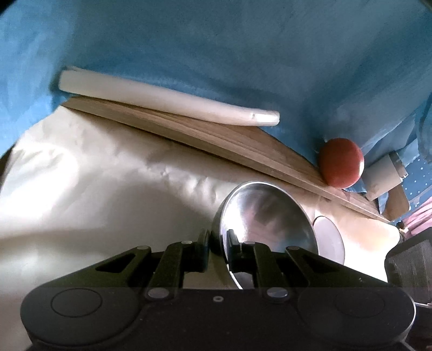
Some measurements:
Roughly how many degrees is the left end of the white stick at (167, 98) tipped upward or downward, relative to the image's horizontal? 12 degrees upward
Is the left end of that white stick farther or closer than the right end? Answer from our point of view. closer
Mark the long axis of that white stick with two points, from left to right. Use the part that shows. (58, 83) and (275, 130)
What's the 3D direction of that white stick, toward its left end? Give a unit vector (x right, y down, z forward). [-0.86, -0.10, -0.49]
